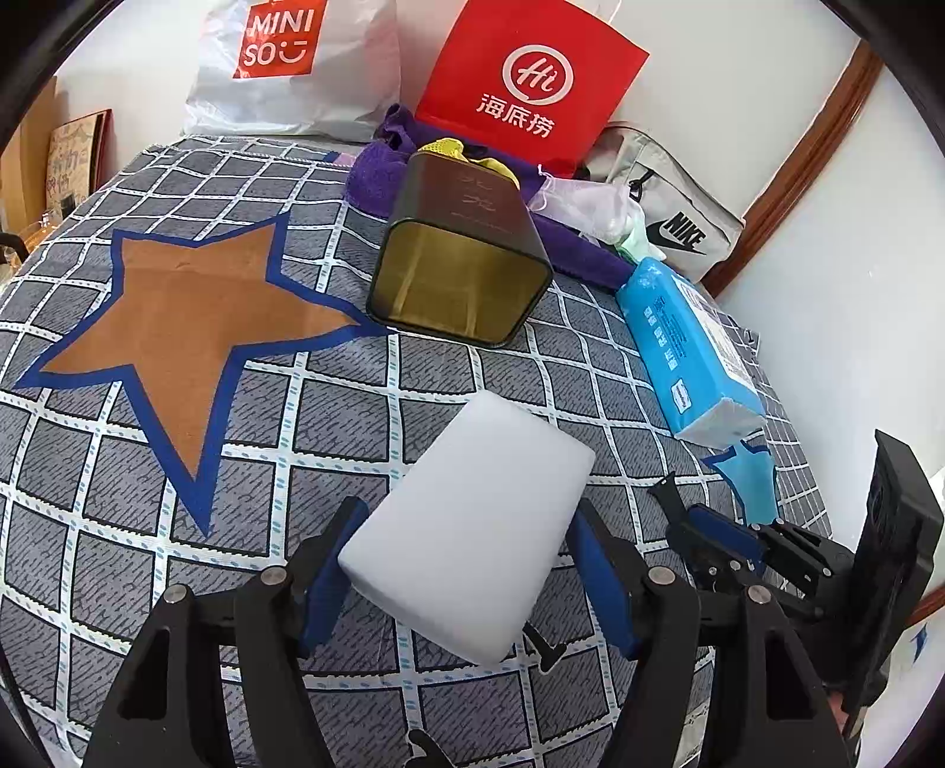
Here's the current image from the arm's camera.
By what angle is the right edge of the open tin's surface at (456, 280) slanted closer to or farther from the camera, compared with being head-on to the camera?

2 degrees farther

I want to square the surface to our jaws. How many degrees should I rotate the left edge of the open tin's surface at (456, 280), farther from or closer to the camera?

Turn it 3 degrees farther from the camera

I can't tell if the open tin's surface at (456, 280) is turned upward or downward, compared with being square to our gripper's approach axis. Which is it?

Down

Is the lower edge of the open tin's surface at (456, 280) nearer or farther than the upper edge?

Farther

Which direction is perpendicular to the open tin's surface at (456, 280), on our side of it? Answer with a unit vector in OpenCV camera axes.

(0.06, 0.79, -0.61)

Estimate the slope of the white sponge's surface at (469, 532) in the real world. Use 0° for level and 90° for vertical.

13 degrees

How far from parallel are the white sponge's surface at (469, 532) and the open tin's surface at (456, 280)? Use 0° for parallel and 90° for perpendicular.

84 degrees

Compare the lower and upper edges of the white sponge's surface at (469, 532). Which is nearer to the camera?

Lower

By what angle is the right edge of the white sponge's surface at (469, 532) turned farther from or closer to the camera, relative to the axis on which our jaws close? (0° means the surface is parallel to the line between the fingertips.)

10 degrees farther

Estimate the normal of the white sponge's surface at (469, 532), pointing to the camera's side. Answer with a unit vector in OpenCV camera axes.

(0.20, -0.69, -0.70)

